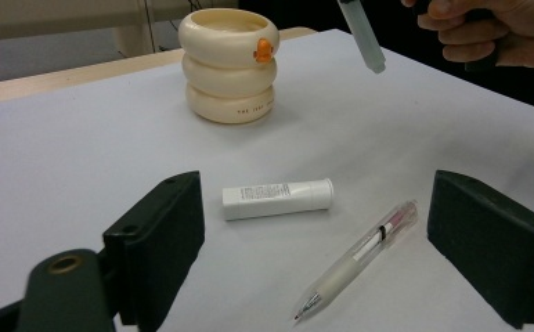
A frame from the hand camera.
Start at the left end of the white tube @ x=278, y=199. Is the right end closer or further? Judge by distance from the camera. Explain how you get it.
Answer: Ends: right x=333, y=193; left x=222, y=206
Axis, left to right (right, down, forward): (0.99, -0.10, 0.12)
Result: further
